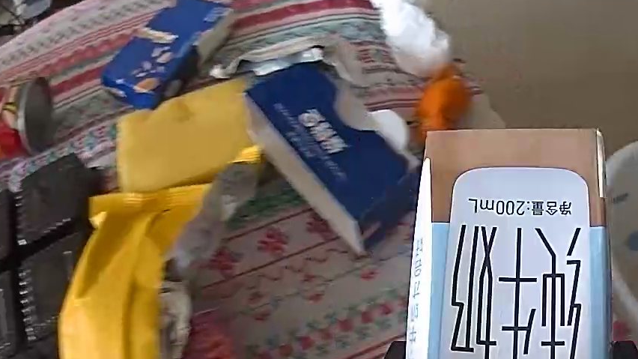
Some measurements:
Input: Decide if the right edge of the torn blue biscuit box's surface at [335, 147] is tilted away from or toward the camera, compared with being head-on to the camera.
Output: away
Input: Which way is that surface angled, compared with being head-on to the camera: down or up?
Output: up
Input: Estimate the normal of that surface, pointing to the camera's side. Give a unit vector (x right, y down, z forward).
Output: [0.27, -0.45, -0.85]
